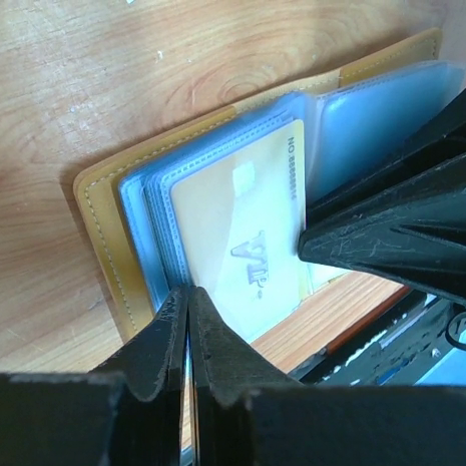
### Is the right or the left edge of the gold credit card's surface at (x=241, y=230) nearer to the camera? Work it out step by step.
Normal (right, down, forward): (0.61, 0.42, -0.67)
Result: left

